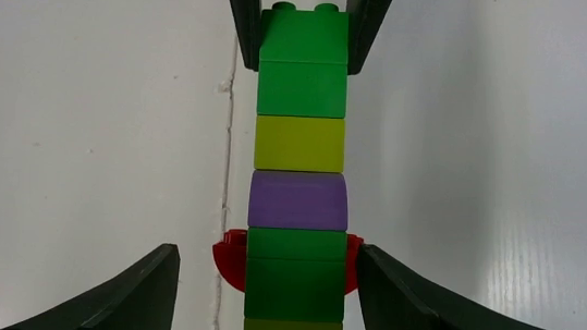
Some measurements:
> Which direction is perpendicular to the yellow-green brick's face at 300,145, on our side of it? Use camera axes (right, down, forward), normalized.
[0.02, -0.15, -0.99]
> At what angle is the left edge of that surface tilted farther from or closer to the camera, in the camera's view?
Closer by 2°.
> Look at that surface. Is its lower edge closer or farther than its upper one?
Closer.
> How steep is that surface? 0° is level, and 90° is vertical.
23°.
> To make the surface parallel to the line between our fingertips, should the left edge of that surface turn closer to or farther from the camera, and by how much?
Turn it closer to the camera by 2°.
